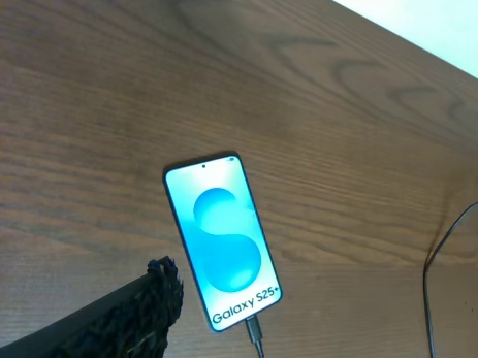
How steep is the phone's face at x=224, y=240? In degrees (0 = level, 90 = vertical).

2 degrees.

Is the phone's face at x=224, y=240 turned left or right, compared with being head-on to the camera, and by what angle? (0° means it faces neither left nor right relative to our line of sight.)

Right by 15 degrees.

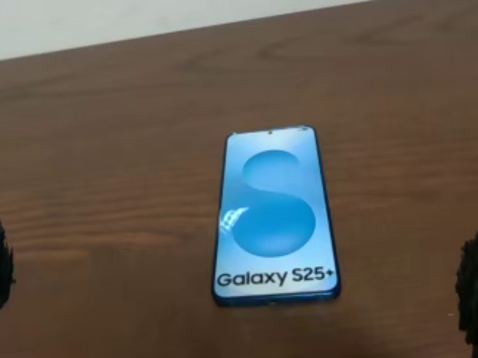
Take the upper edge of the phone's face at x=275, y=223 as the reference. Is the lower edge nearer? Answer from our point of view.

Yes.

